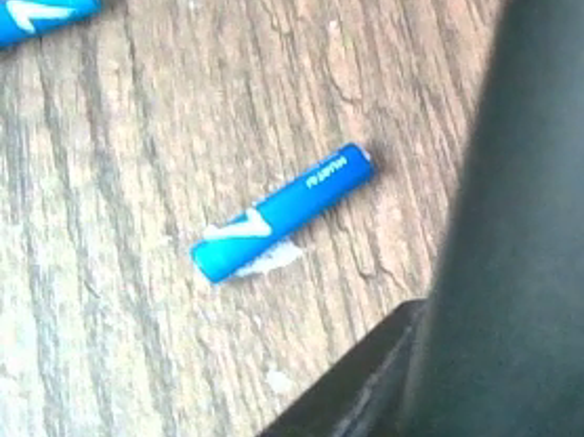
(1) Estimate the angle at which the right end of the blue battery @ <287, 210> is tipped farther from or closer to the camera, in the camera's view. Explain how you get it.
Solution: Ends: right <368, 157>; left <198, 267>
Axis, left to right (right, down, forward): [0.83, -0.56, -0.06]
Result: 4 deg closer to the camera
